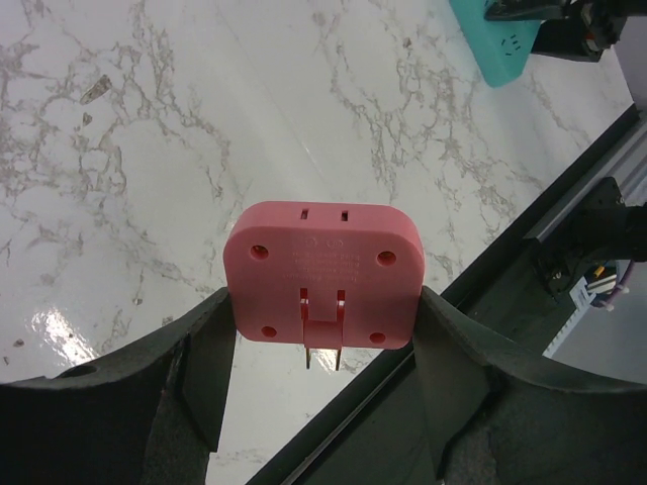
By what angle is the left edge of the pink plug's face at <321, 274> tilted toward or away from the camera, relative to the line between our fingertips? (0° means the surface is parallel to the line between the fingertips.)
Away from the camera by 4°.
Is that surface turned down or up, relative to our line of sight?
Down.
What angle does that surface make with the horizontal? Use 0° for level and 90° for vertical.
45°.
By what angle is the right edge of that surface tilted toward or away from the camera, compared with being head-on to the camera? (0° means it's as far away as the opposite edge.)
Toward the camera by 6°.
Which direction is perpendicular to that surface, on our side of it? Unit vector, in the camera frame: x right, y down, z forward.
[-0.08, 0.53, -0.84]
